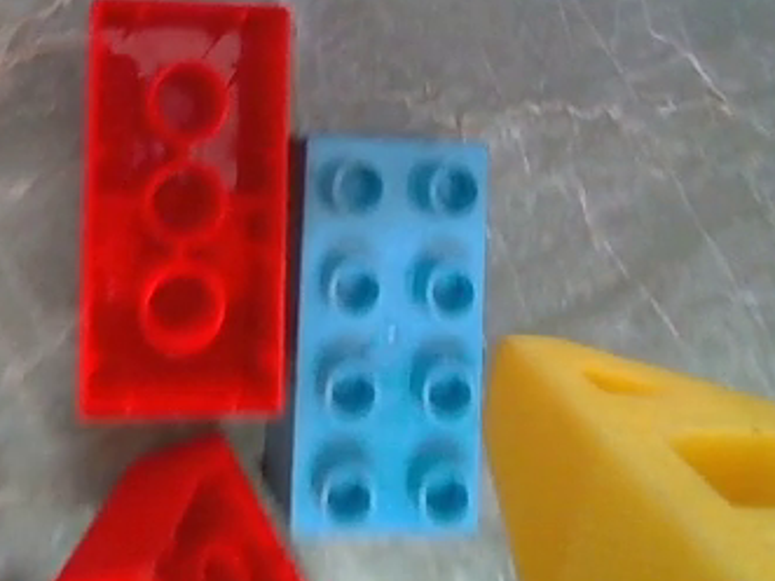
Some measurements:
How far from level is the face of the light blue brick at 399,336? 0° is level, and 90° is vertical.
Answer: 1°
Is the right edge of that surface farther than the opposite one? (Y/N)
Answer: Y
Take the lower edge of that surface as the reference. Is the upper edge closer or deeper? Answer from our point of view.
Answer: closer
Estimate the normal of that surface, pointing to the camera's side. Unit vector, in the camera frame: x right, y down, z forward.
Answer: x=0.35, y=0.17, z=-0.92
